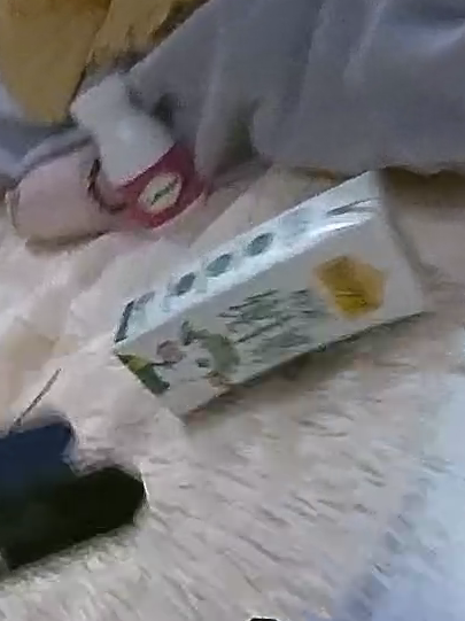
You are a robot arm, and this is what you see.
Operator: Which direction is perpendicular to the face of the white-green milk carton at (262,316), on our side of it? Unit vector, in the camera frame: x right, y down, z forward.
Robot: x=-0.15, y=0.55, z=-0.82
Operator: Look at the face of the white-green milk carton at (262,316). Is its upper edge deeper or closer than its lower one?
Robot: Closer
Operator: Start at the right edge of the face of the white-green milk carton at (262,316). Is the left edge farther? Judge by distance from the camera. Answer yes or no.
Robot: Yes
